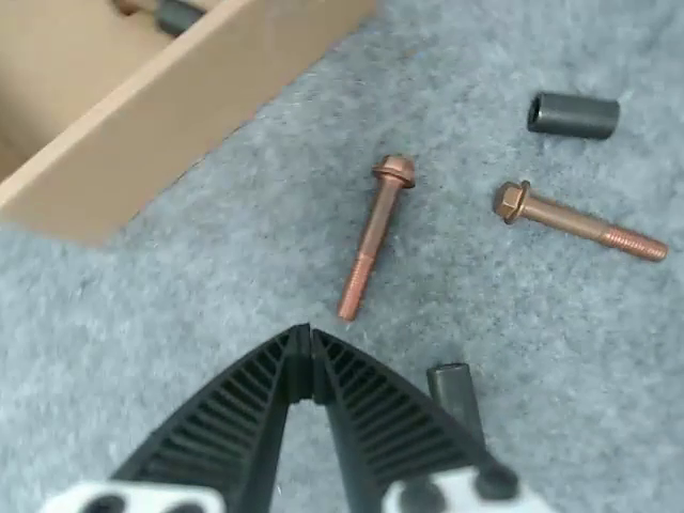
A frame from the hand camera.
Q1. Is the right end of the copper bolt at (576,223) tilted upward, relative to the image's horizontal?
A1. No

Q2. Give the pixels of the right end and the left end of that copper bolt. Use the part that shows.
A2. (666,255) and (496,195)

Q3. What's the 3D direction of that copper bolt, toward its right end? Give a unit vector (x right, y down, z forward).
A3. [0.94, 0.33, 0.00]

